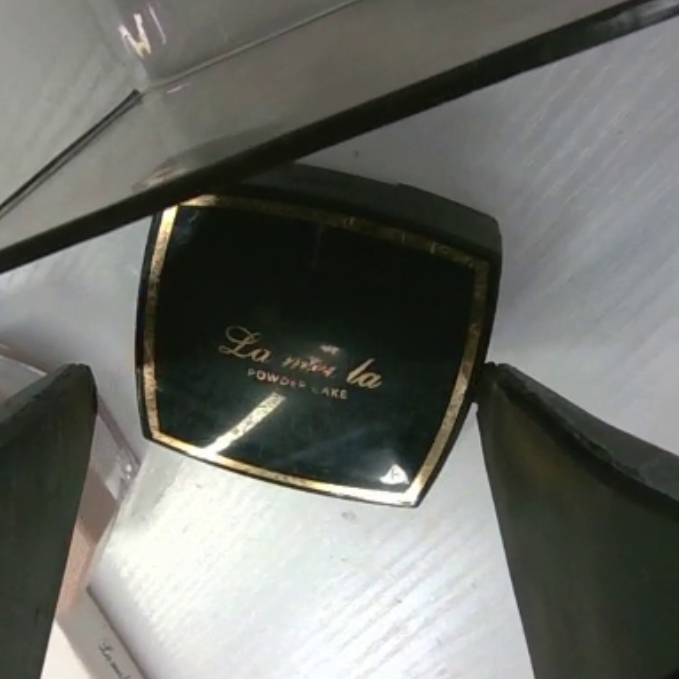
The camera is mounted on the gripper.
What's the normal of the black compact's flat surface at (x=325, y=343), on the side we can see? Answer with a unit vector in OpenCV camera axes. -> x=-0.12, y=0.50, z=-0.86
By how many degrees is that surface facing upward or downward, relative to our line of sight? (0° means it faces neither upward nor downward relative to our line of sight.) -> 30 degrees down.
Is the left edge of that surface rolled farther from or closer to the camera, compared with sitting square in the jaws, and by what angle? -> 10 degrees farther.
